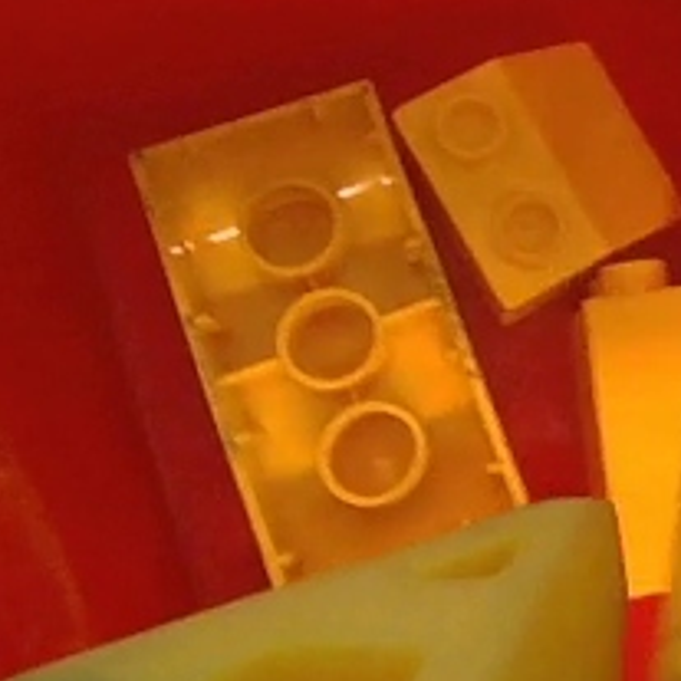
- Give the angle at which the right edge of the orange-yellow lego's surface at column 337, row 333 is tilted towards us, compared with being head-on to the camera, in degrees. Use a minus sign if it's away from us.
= 4
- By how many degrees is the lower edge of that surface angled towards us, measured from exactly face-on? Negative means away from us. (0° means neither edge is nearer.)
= 4
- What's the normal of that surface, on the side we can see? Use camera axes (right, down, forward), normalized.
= (-0.06, -0.06, -1.00)
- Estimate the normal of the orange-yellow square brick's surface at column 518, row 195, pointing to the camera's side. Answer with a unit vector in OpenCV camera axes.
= (-0.16, 0.00, -0.99)
